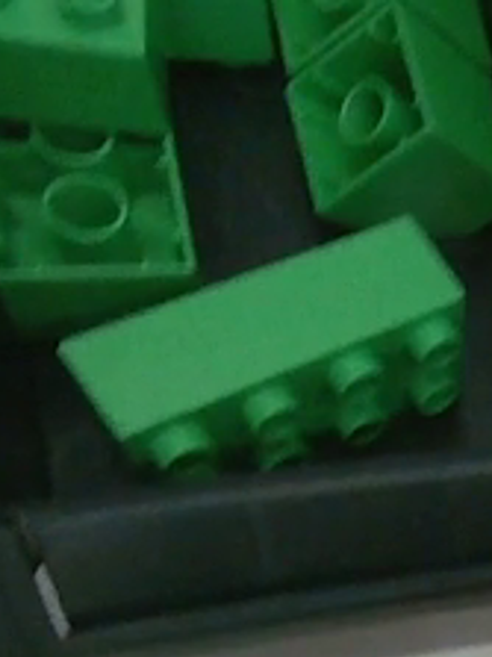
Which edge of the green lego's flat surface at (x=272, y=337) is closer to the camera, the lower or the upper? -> lower
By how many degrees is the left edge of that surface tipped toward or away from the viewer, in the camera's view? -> 4 deg away
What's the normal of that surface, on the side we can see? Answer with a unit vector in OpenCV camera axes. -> (-0.07, -0.53, -0.85)
